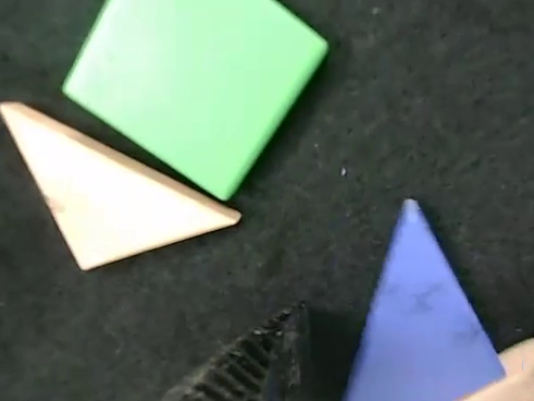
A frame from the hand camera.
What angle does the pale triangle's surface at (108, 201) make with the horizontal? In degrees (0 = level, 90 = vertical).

2 deg.

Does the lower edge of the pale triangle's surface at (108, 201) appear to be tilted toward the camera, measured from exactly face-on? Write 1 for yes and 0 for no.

0

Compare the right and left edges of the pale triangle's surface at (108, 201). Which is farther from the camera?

The left edge.

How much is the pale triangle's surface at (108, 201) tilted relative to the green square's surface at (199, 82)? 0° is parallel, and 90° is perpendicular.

2 deg.

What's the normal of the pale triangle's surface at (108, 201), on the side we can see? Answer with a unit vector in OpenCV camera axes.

x=-0.15, y=0.26, z=-0.95

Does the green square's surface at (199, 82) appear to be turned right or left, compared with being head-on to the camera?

Left.

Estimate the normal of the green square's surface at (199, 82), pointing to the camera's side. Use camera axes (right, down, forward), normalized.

x=-0.13, y=0.29, z=-0.95

